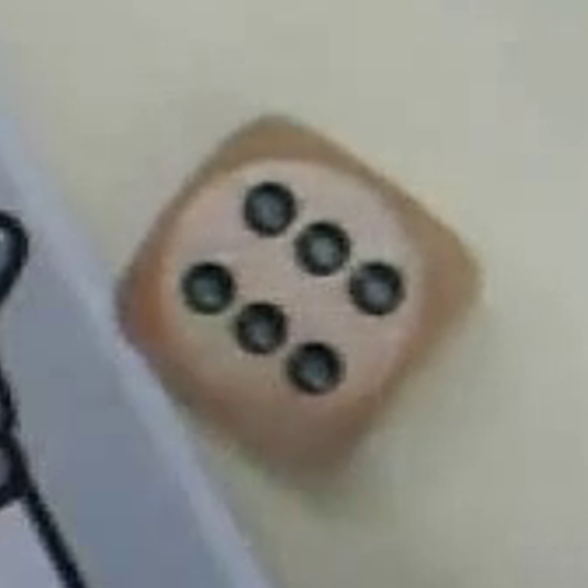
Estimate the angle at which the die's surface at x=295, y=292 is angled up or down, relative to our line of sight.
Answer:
5 degrees up
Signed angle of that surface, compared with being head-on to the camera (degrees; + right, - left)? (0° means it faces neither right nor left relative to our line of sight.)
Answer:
-2
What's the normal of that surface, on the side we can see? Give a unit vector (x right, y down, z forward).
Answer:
x=-0.04, y=-0.08, z=-1.00
